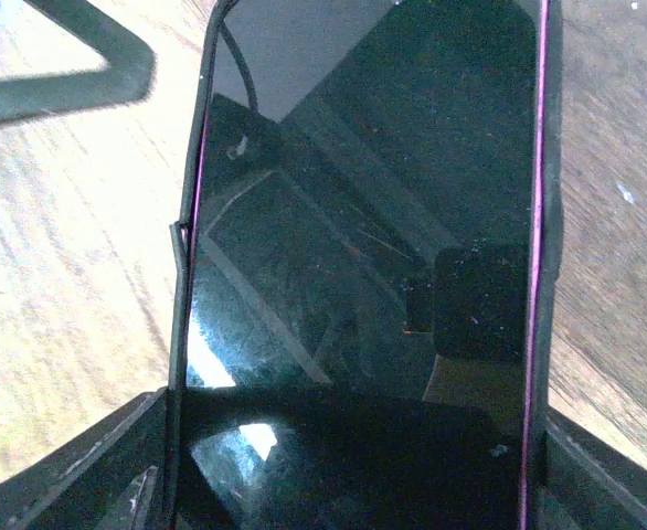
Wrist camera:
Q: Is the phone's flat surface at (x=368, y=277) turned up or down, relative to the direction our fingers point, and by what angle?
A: 30° up
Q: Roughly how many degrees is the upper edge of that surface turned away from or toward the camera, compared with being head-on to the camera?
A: 3° away
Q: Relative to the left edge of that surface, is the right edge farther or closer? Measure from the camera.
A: closer
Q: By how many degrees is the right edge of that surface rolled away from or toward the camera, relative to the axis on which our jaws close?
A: 13° toward
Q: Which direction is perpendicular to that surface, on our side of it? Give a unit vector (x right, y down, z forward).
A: (-0.28, -0.09, -0.96)
